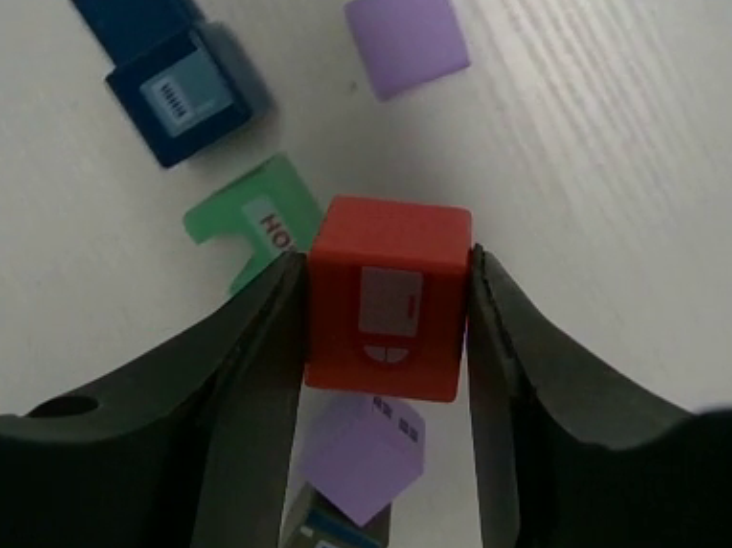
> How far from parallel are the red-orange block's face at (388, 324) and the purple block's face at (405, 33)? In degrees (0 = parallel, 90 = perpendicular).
13 deg
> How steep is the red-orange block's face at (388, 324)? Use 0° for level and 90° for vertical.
13 deg
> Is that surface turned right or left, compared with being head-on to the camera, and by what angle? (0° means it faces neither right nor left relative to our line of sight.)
left by 6 deg
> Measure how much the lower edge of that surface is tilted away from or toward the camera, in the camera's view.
away by 35 deg
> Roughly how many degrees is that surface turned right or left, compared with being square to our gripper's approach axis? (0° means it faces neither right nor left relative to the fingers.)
left by 3 deg
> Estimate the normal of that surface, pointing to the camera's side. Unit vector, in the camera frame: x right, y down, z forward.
x=-0.11, y=0.52, z=-0.85
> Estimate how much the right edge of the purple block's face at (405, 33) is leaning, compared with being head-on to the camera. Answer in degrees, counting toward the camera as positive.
3
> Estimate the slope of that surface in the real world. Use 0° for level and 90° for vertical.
1 deg
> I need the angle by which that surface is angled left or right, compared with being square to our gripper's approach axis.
left by 3 deg
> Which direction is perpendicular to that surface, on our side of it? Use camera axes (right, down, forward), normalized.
x=-0.11, y=0.31, z=-0.94
